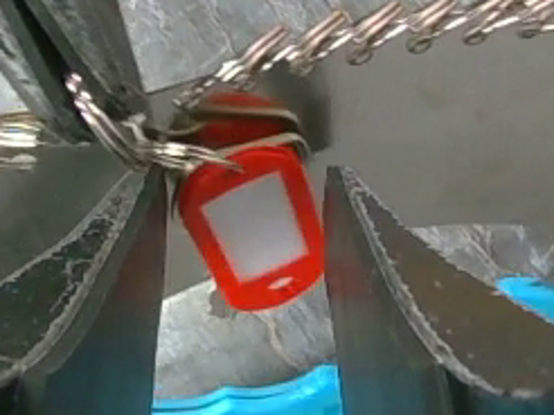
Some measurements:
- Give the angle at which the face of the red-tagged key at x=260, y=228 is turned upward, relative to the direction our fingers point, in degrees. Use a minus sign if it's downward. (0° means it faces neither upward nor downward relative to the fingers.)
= 20
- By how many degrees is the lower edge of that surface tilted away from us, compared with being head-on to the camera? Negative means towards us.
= 40
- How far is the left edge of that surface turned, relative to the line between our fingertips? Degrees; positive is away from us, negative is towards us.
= -16
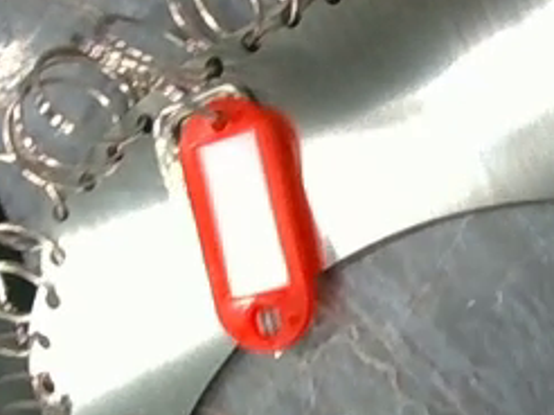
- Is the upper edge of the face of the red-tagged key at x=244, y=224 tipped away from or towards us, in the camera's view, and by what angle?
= 0°.
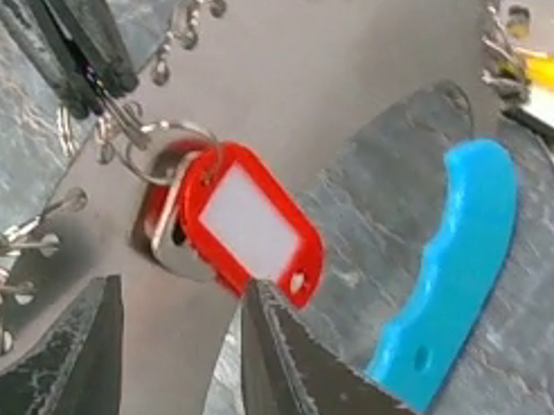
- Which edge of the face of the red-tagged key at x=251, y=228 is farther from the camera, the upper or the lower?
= The lower edge.
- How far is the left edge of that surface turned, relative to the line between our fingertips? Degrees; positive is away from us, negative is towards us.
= -37
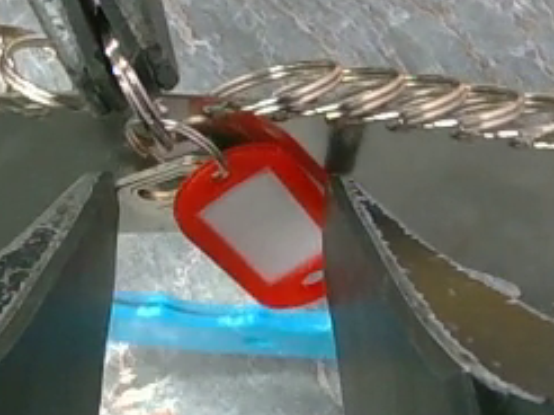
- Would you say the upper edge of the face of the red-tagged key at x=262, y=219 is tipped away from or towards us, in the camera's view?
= Towards us.
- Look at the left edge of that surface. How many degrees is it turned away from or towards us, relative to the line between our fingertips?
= Towards us by 6°.
